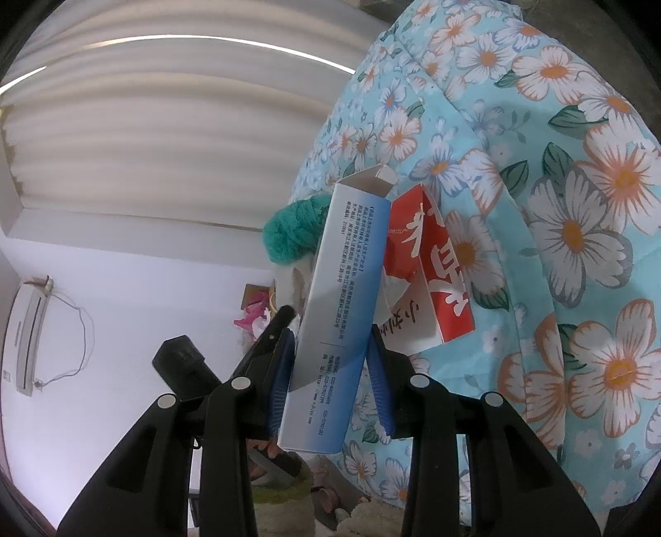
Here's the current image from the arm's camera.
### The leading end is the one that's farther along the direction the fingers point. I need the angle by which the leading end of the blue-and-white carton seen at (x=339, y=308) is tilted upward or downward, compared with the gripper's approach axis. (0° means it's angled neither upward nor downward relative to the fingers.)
Up by 58 degrees

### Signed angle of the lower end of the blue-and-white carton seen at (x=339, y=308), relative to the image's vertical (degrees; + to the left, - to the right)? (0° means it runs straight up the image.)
11

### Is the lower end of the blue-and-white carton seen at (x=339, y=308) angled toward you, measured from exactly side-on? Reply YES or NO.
YES

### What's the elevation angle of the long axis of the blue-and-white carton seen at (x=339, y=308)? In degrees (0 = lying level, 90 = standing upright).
11 degrees

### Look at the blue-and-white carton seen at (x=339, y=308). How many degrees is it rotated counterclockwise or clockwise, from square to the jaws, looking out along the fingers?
CW by 13 degrees

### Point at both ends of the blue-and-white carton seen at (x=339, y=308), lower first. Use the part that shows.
(x=308, y=454) and (x=366, y=161)

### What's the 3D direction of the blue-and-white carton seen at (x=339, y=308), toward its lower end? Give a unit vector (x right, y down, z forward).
[-0.20, 0.93, -0.31]

